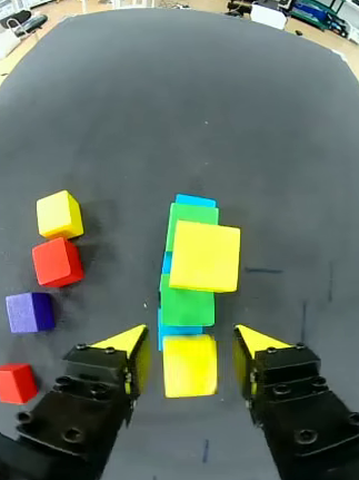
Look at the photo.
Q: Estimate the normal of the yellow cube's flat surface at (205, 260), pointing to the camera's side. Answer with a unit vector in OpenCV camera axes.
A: x=0.03, y=-0.25, z=-0.97
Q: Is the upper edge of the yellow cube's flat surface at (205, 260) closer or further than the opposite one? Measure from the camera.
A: Further
